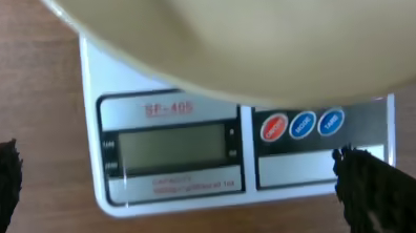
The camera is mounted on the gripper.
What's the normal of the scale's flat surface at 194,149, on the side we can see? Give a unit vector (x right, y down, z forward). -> [0.12, 0.28, -0.95]
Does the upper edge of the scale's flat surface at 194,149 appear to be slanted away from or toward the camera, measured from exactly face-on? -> Toward
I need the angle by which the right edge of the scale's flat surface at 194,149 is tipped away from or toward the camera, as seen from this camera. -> 5 degrees away
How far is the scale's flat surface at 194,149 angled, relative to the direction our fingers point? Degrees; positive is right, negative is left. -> 4
